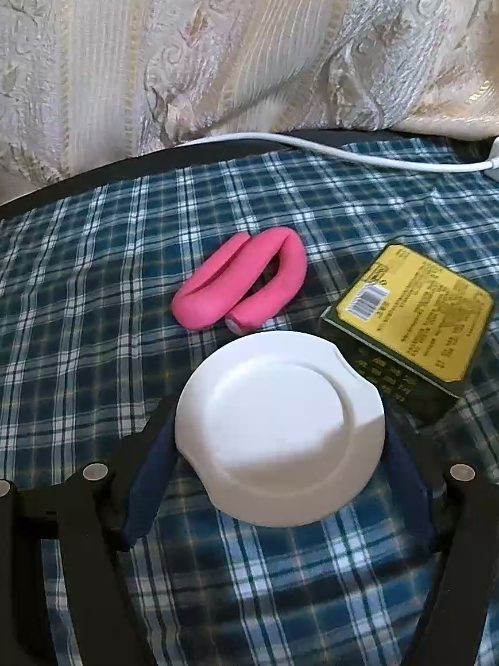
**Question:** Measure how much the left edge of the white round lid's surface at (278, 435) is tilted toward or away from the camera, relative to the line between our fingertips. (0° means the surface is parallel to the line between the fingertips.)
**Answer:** 1 degree toward.

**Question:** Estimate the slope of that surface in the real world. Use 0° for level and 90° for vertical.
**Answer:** 5 degrees.

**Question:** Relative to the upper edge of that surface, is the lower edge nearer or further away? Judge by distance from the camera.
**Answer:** Nearer.

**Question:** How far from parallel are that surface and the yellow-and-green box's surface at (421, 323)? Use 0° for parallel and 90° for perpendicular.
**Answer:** 4 degrees.

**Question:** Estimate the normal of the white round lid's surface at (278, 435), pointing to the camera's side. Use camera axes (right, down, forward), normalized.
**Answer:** (-0.03, -0.52, -0.86)

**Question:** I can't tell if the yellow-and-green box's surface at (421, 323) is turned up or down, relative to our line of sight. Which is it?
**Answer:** Up.

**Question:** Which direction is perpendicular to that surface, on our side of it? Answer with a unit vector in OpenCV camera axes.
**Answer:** (-0.08, -0.56, -0.83)

